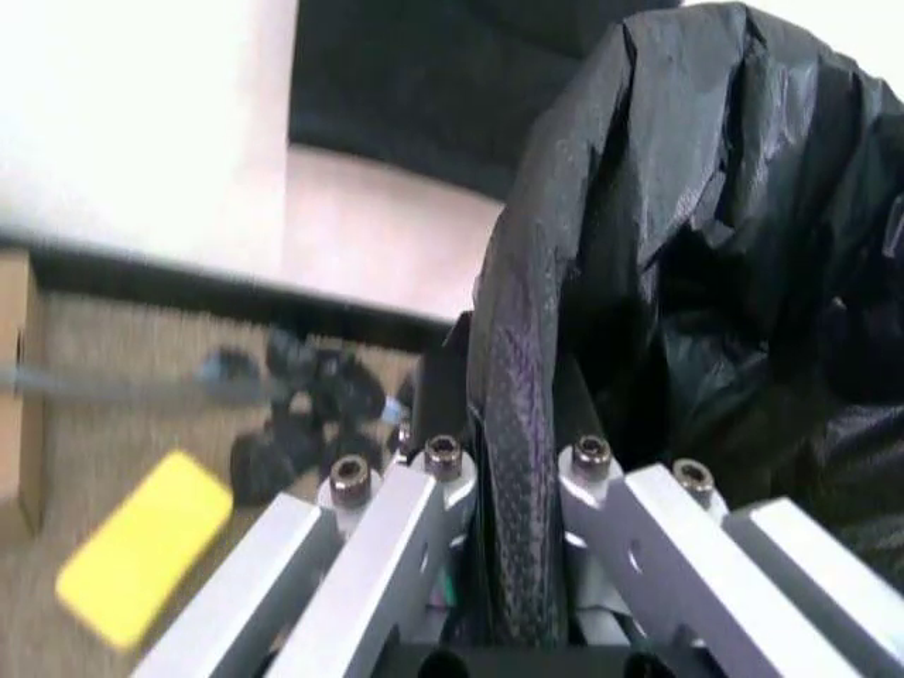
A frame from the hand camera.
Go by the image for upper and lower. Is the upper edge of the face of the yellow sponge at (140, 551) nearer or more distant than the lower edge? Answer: more distant
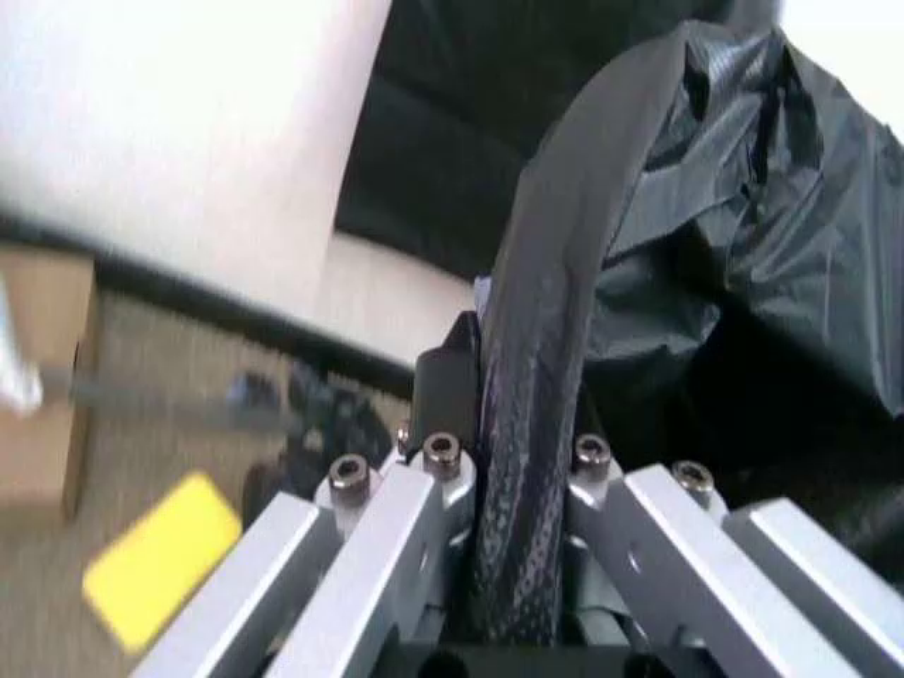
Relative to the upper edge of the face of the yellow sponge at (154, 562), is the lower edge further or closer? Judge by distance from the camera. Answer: closer
